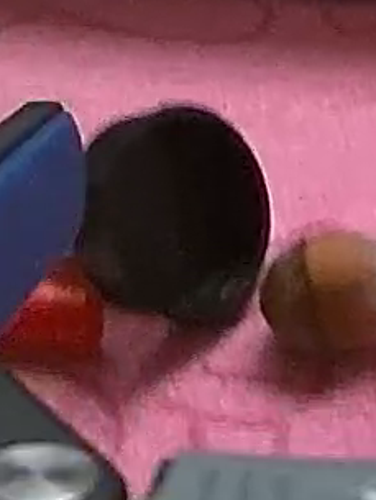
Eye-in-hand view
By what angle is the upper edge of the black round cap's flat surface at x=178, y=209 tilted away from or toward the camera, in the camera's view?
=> toward the camera by 23°
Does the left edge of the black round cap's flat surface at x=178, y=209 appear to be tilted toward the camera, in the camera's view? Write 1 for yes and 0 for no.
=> 1
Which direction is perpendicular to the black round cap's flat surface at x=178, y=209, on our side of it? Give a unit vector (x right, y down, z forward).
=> x=0.37, y=0.40, z=-0.84
